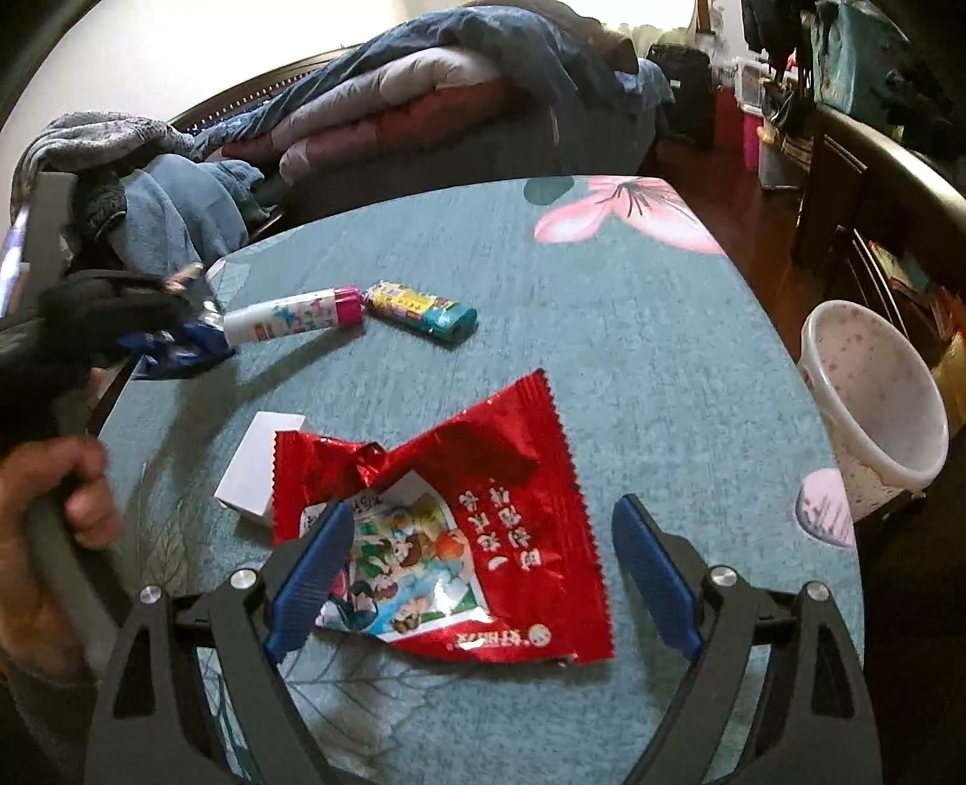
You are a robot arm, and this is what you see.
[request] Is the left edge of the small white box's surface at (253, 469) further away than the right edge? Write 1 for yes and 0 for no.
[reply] 1
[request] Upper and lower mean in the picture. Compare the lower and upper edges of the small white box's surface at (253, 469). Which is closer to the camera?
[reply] lower
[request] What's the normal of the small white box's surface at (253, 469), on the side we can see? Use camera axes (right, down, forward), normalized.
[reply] (-0.13, -0.62, -0.77)
